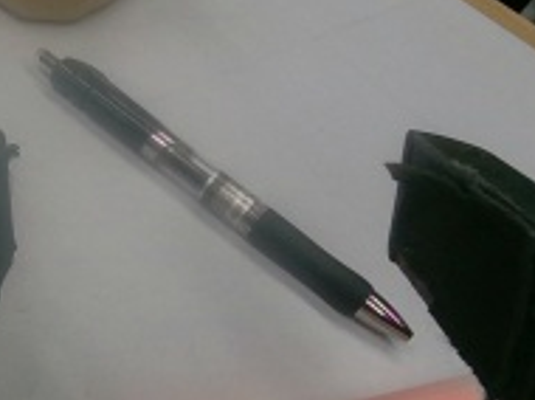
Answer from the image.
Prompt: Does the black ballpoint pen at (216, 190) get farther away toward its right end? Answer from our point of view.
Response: No.

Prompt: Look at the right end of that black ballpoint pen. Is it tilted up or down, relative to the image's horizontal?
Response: Down.

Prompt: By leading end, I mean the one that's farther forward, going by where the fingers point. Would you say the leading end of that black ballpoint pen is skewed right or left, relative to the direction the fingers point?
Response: Left.

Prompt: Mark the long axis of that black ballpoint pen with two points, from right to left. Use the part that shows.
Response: (406, 341) and (41, 51)

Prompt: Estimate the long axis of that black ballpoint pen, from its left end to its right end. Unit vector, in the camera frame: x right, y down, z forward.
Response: x=0.78, y=0.61, z=-0.13

